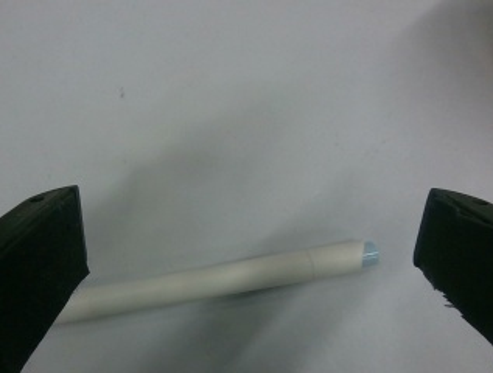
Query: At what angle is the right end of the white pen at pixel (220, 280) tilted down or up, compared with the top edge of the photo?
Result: up by 10 deg
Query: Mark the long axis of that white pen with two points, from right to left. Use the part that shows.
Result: (378, 252) and (56, 308)
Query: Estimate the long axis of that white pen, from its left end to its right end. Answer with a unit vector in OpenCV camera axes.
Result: [0.98, -0.18, 0.07]
